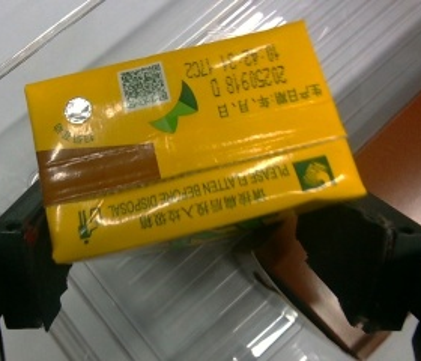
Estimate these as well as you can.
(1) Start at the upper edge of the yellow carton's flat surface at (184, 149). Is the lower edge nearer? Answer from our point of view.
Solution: yes
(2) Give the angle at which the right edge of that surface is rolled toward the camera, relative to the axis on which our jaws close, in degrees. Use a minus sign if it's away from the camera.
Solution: 3
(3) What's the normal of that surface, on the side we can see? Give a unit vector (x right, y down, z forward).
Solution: (0.10, -0.14, -0.98)
